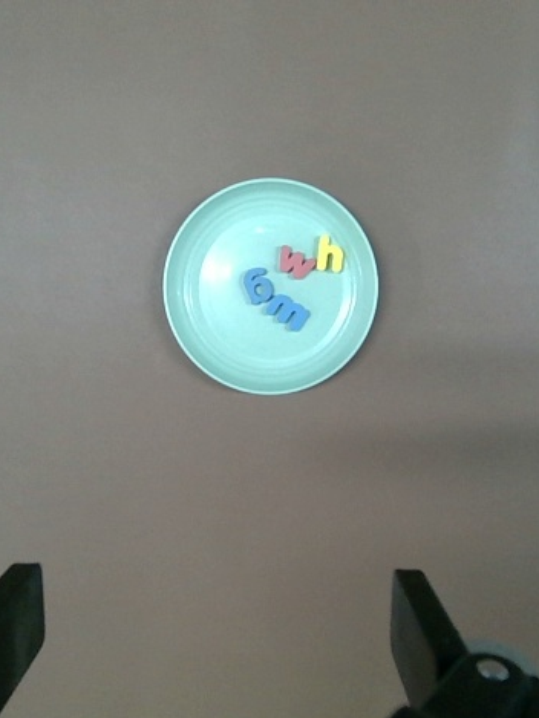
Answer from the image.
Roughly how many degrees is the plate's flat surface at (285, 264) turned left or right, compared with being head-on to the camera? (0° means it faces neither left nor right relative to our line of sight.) 1 degree right
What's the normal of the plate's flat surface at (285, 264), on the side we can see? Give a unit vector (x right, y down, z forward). x=-0.01, y=0.10, z=-1.00
